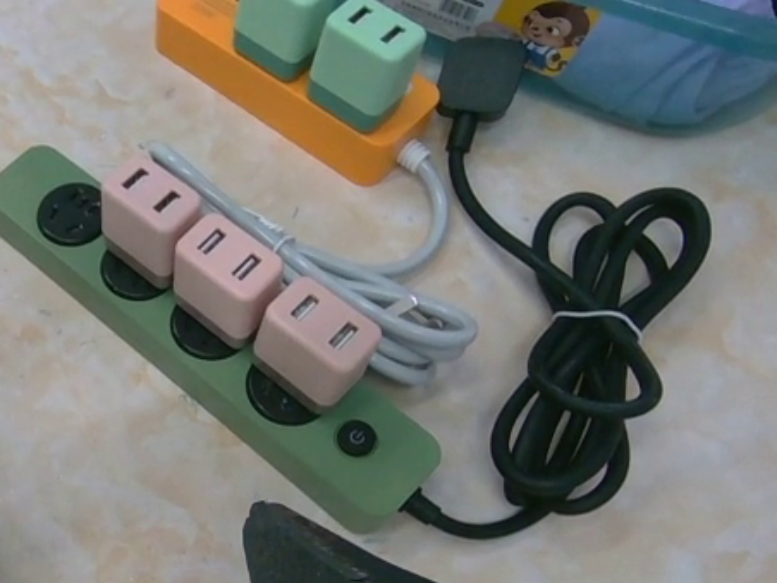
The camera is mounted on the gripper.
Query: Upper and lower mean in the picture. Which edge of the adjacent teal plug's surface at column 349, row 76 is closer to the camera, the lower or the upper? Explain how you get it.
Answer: Normal (right, down, forward): (-0.56, 0.60, -0.58)
Result: upper
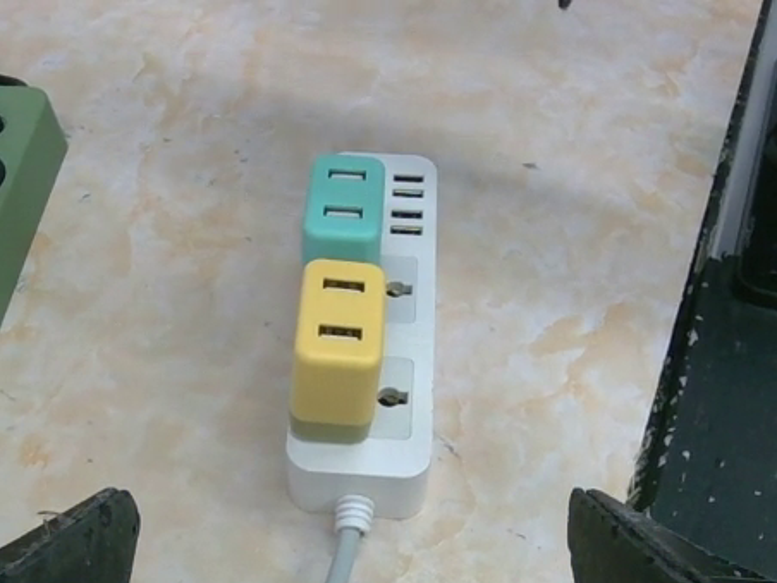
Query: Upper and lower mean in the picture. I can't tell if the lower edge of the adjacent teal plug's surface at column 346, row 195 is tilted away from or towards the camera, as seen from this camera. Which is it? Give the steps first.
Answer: Normal (right, down, forward): (0.06, -0.66, -0.75)
Result: towards
